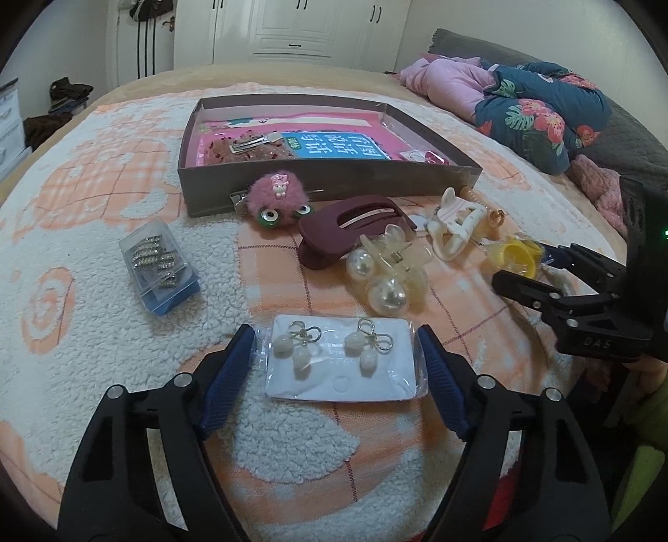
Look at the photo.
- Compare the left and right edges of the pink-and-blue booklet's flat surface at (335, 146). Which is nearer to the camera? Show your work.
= Normal (right, down, forward): x=0.20, y=-0.61, z=-0.77
Result: the left edge
